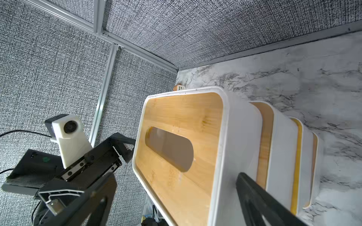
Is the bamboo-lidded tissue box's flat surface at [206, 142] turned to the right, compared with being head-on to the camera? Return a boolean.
False
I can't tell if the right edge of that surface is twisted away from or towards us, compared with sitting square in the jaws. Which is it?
Towards
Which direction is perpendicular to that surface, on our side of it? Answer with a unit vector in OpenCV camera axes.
x=-0.80, y=-0.20, z=-0.57
